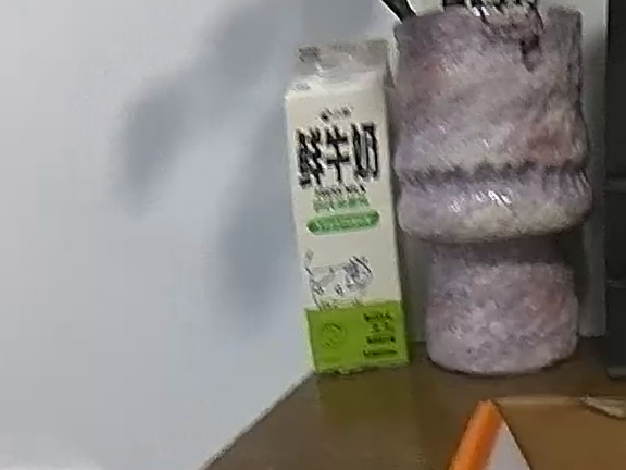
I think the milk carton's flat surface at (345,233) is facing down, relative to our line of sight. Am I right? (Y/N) Y
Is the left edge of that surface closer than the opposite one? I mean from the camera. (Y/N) N
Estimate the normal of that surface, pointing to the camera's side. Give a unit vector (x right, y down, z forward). x=-0.23, y=0.14, z=-0.96
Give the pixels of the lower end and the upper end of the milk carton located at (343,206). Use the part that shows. (359,369) and (336,44)
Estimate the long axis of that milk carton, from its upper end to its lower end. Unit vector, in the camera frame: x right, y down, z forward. x=0.11, y=0.99, z=0.12
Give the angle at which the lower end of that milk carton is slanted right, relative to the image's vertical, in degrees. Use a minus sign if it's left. 4
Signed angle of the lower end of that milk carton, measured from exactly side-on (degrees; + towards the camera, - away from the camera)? -5
